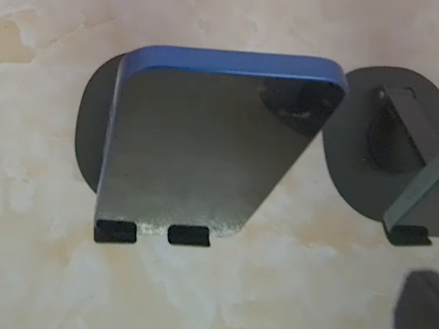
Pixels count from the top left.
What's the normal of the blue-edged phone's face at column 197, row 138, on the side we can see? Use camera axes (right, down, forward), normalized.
[0.06, 0.92, -0.39]
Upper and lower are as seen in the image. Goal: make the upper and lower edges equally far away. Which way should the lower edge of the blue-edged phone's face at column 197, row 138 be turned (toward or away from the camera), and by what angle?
Turn it 65 deg toward the camera
